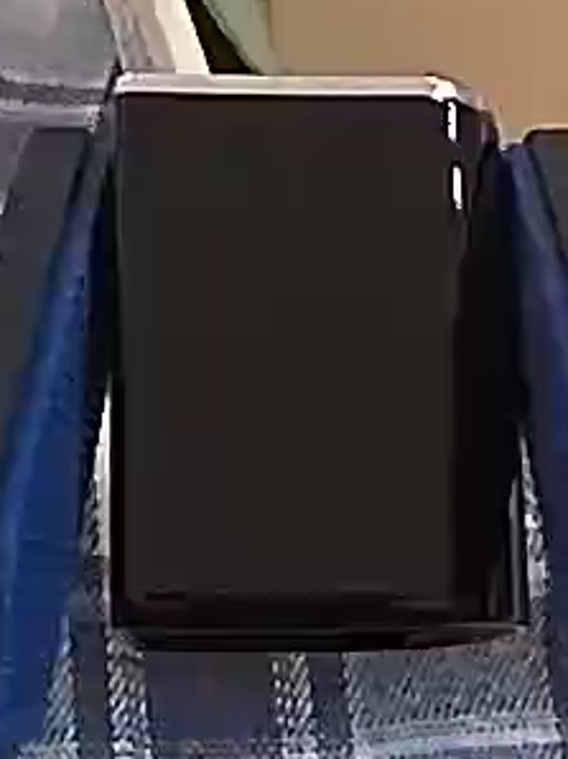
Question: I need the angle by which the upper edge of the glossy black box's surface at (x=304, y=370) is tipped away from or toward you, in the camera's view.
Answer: 3° away

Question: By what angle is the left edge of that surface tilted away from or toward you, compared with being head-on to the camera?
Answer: 2° toward

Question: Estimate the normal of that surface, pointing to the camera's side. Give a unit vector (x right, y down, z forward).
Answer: [0.03, -0.05, -1.00]

